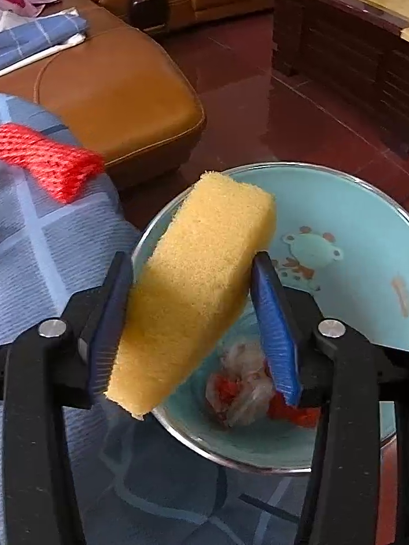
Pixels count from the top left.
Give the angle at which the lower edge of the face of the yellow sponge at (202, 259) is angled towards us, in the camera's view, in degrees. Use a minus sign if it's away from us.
13
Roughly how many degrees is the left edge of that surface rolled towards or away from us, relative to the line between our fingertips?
8° away
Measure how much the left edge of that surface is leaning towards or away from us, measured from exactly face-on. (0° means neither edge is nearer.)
6° away
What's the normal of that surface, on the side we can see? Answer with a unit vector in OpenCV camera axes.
x=-0.09, y=-0.19, z=-0.98
